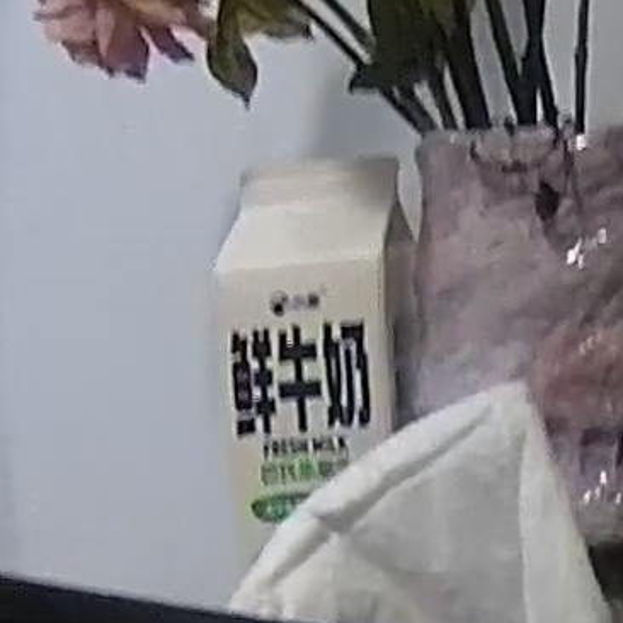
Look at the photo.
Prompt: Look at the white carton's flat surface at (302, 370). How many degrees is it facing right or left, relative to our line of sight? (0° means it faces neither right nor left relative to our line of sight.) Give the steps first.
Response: Normal (right, down, forward): (-0.29, 0.06, -0.96)
Result: 17 deg left.

